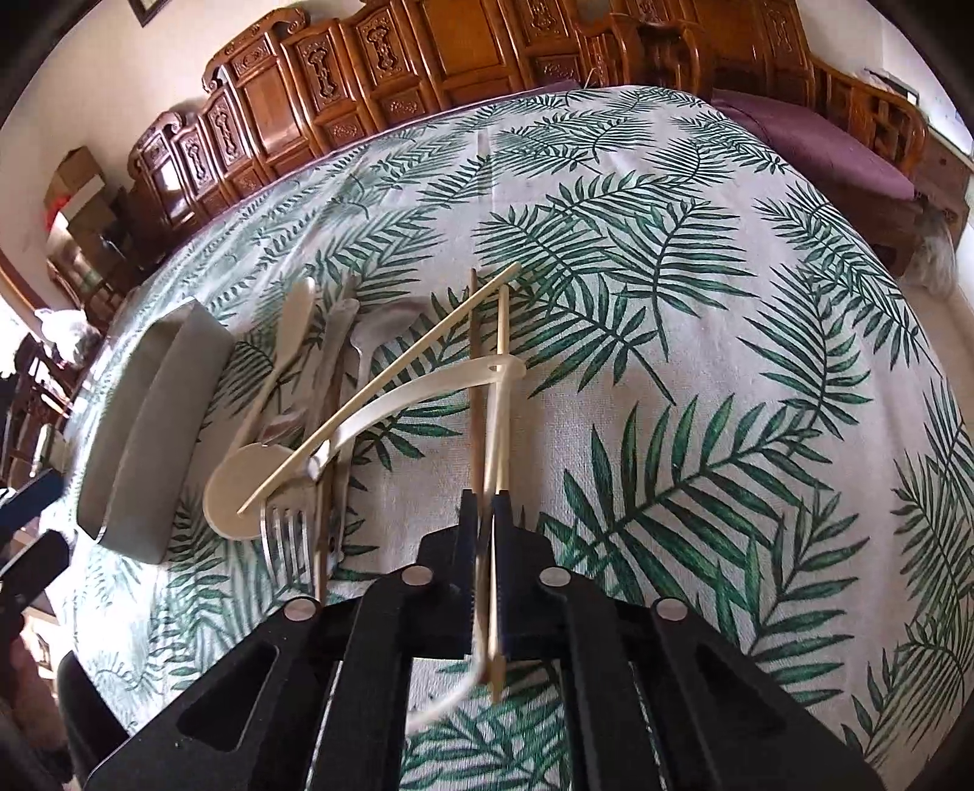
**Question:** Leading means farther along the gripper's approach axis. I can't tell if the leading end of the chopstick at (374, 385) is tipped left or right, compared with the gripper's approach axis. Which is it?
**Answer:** Right

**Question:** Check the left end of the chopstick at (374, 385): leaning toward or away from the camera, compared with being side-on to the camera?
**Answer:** Toward

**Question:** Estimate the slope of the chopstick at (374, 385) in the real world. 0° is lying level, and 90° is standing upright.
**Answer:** 9 deg

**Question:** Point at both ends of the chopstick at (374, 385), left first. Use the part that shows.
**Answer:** (241, 517) and (520, 265)

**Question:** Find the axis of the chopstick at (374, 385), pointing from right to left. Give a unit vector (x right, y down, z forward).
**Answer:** [-0.64, 0.65, -0.41]

